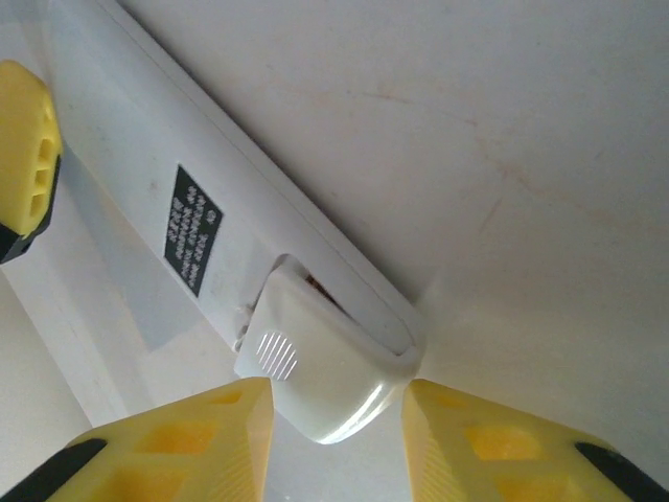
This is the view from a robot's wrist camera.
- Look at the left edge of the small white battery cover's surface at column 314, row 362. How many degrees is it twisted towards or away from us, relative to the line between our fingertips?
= 38° away
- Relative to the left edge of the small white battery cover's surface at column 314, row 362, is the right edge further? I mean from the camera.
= nope
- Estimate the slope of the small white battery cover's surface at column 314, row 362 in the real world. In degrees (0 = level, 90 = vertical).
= 3°
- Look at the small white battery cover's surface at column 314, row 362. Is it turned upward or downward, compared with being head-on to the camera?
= down
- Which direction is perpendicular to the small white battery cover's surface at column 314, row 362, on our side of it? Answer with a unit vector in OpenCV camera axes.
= [-0.61, 0.35, -0.71]
